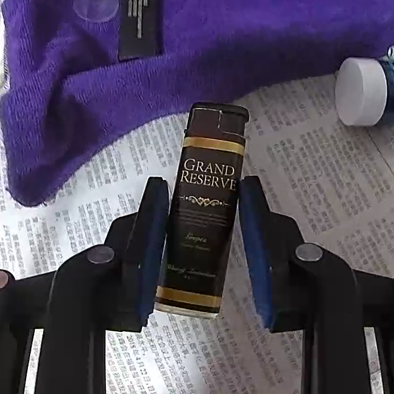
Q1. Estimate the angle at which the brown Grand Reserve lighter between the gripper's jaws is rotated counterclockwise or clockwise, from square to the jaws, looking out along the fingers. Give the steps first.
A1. Ends: upper <217, 103>; lower <188, 315>
Axis, lower to upper (right, down, forward): (0.13, -0.97, 0.19)
Fingers: (0.00, -0.52, 0.85)
Result: CW by 10 deg

